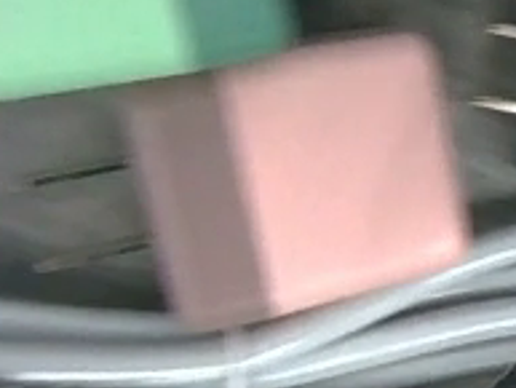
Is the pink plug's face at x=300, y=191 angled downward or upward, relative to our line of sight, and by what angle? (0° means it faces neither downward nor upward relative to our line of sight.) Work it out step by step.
Normal (right, down, forward): x=0.12, y=0.19, z=-0.97
Result: down by 11 degrees
